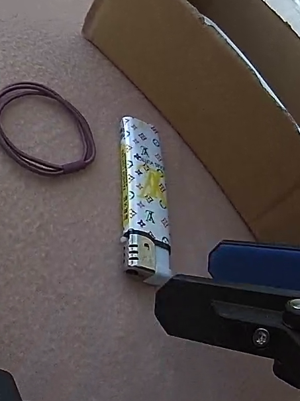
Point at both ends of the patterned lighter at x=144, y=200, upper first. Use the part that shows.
x=134, y=115 and x=148, y=285
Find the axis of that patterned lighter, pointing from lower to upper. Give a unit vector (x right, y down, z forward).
x=-0.07, y=-0.84, z=0.54
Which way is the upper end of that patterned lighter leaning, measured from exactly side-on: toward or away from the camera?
away from the camera
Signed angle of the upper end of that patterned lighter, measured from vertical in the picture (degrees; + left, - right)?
5
